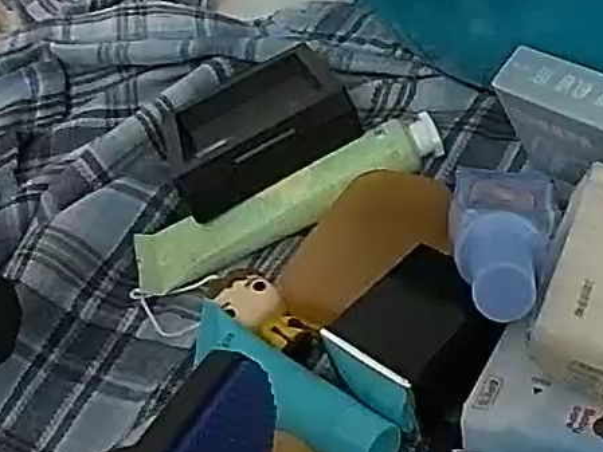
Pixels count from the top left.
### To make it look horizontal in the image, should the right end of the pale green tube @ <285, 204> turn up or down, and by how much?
Turn it down by 30 degrees

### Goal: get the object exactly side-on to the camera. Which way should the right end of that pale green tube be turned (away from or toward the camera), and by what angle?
Turn it away from the camera by 5 degrees

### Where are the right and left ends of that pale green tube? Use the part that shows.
<433, 121> and <139, 287>

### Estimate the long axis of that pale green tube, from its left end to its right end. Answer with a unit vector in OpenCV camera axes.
[0.87, -0.49, -0.07]

